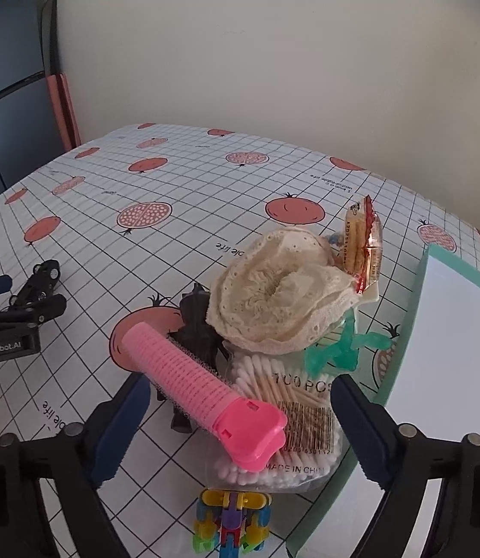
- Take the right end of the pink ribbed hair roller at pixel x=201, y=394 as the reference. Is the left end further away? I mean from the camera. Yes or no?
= yes
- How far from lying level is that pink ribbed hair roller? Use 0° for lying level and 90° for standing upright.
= 13°
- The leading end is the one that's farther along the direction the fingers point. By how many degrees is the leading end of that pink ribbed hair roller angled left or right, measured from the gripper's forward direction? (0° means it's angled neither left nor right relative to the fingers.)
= 49° left
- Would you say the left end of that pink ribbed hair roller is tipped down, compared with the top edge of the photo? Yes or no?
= no
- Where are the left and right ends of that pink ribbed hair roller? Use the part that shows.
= x=127, y=330 and x=279, y=450
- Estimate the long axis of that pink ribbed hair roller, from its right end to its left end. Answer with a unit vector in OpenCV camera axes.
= x=-0.75, y=-0.29, z=0.59
